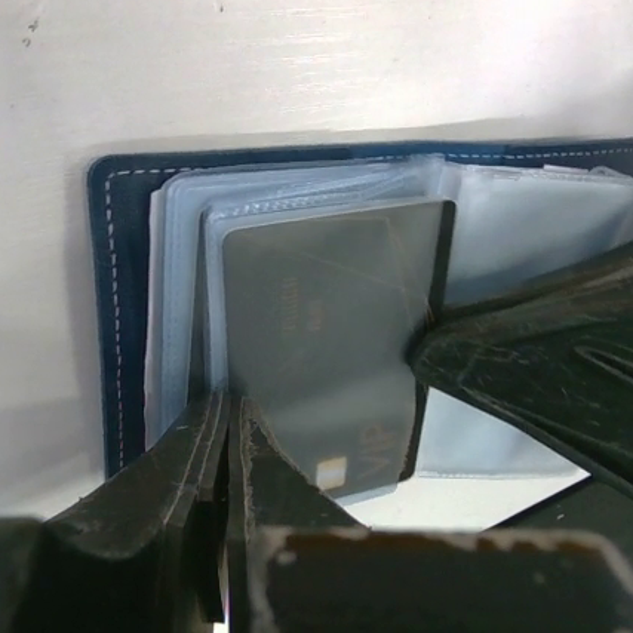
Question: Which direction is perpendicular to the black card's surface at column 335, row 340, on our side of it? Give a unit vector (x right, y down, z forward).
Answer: [0.47, 0.39, -0.79]

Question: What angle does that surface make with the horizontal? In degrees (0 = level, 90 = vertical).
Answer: 4°

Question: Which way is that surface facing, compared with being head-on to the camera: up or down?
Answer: down

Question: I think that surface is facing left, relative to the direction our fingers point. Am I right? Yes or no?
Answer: no

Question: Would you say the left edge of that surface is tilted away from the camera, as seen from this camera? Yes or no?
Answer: no

